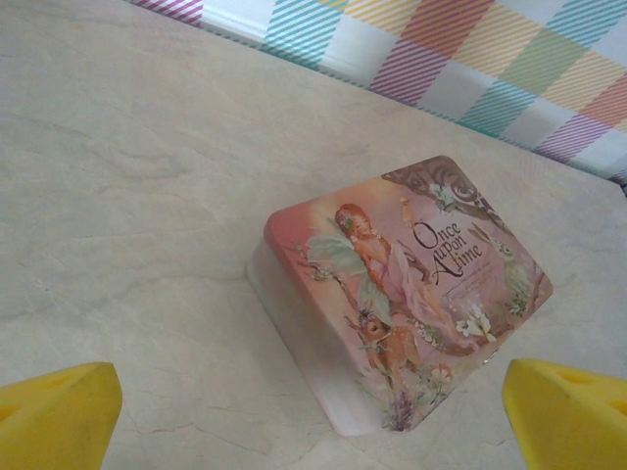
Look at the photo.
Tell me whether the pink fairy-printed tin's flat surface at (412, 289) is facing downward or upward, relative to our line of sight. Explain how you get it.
Normal (right, down, forward): x=0.39, y=-0.49, z=-0.78
Result: Upward.
